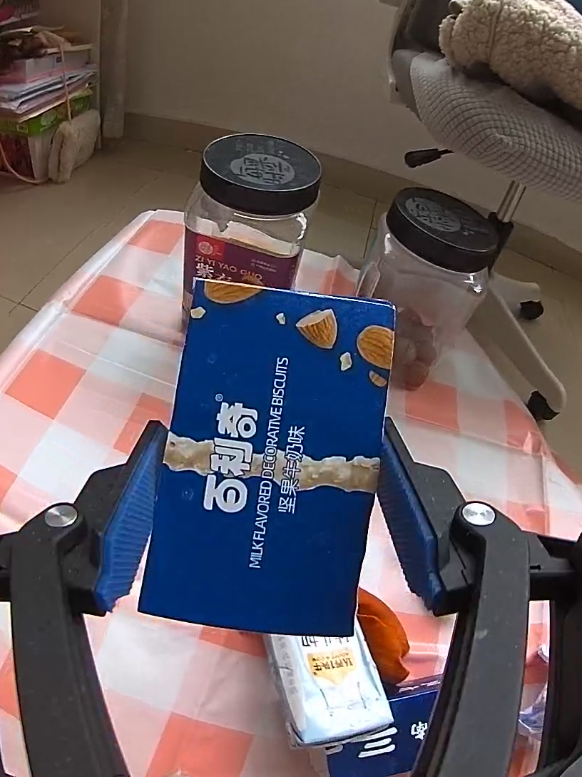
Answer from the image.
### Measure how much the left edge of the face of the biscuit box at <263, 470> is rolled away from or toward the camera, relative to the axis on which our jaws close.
1° toward

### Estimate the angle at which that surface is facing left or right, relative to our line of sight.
1° right

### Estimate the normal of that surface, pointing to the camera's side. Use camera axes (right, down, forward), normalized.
(0.07, -0.16, -0.98)

